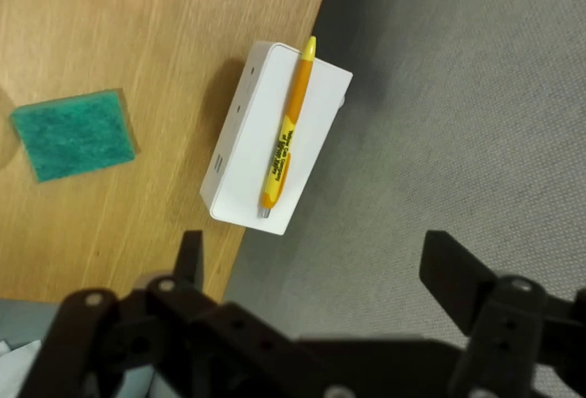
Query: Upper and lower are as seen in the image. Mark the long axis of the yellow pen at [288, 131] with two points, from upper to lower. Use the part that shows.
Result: [312, 36] and [265, 218]
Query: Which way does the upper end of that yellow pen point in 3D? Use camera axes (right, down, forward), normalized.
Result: (0.25, -0.92, -0.29)
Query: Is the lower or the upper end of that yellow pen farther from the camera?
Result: The lower end
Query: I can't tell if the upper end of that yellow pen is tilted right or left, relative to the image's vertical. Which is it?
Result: Right
